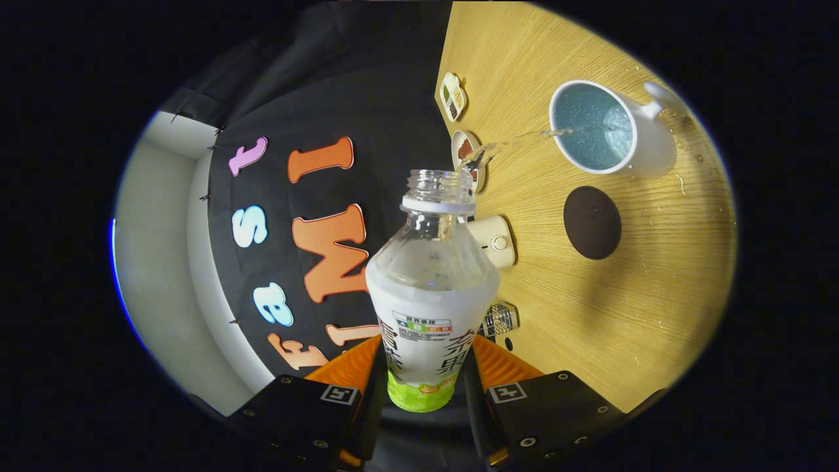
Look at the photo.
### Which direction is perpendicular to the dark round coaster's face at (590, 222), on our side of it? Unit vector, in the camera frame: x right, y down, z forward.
(-0.97, 0.20, -0.12)

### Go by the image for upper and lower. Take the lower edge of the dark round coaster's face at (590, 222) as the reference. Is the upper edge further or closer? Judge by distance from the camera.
closer

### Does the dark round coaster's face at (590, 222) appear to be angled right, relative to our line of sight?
no

